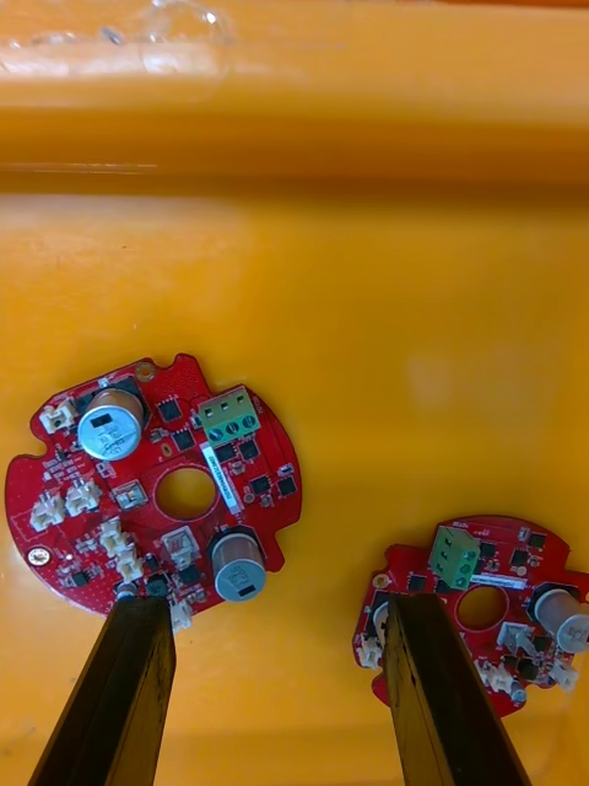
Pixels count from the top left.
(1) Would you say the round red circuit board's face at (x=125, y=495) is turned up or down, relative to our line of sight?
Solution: Down.
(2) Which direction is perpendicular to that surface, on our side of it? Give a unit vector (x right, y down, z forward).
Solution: [0.24, 0.30, -0.92]
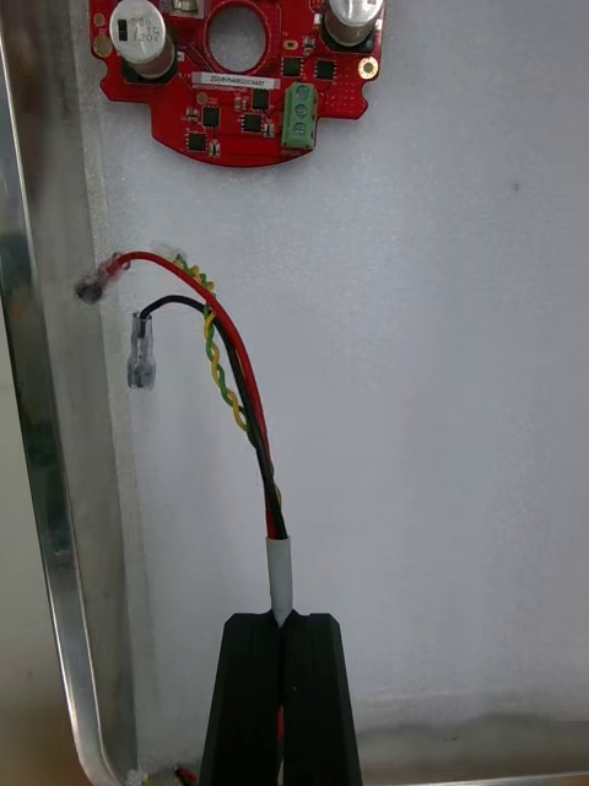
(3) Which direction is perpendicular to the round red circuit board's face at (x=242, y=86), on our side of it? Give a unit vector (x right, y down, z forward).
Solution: [0.05, 0.30, -0.95]
